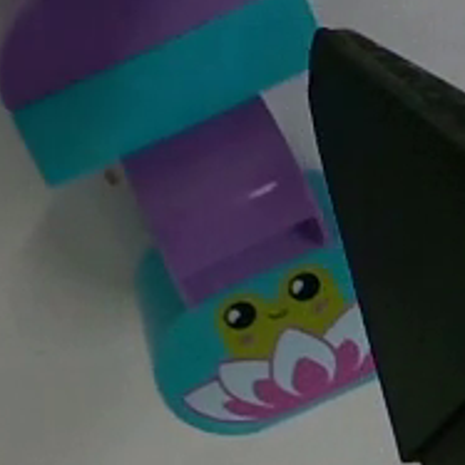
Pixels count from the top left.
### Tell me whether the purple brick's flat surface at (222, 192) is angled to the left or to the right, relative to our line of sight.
to the right

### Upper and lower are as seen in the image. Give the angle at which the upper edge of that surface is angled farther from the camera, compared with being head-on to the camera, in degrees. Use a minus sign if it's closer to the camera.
-27

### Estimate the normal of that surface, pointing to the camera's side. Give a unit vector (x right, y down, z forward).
[0.15, 0.49, -0.86]

